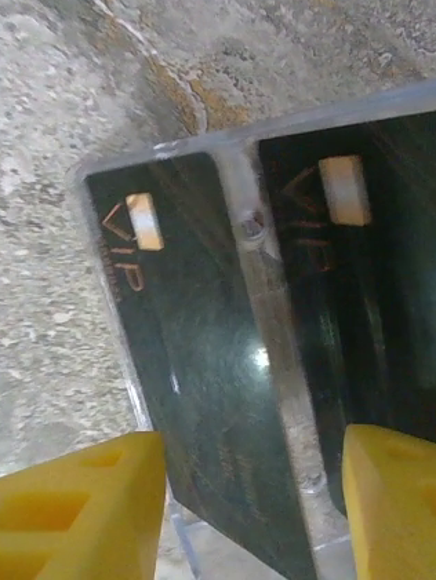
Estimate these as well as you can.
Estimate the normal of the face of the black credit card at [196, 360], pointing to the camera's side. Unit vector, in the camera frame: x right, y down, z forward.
x=-0.74, y=0.33, z=-0.59
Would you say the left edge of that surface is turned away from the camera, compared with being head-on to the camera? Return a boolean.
true
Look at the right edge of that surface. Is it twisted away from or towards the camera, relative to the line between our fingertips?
towards
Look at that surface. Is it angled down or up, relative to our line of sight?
down
